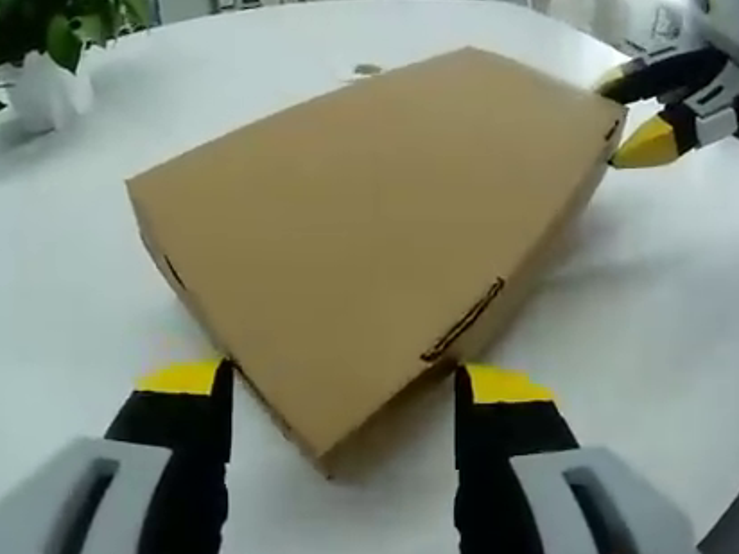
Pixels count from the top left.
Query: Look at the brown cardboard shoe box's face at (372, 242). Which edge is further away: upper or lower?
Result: upper
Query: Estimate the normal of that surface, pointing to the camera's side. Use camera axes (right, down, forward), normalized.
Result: [0.02, -0.59, -0.80]
